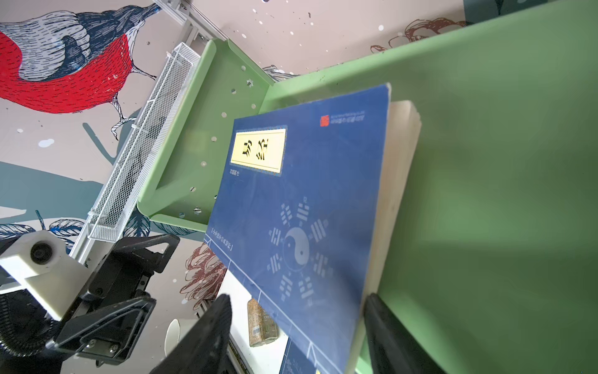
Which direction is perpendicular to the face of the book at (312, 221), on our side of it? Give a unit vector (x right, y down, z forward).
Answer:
(-0.74, -0.17, -0.65)
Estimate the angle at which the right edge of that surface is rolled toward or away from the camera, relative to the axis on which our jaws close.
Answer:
48° toward
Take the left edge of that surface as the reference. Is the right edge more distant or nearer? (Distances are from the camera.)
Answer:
nearer
